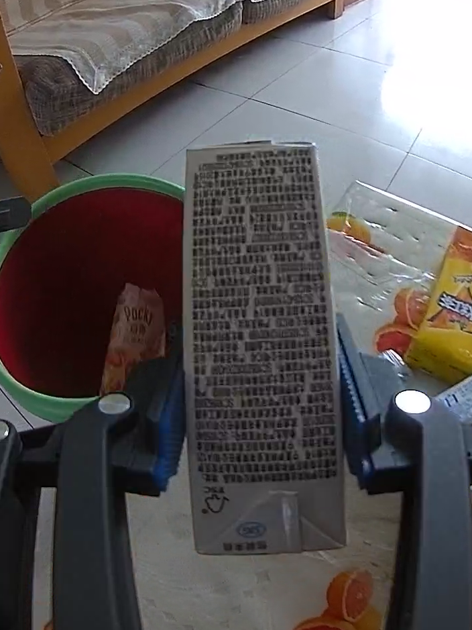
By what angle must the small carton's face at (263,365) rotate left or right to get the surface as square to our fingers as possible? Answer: turn it right by 3 degrees
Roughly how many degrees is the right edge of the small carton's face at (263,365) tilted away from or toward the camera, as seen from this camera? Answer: toward the camera by 2 degrees
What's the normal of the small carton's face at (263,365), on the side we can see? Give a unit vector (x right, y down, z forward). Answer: (-0.10, -0.19, -0.98)
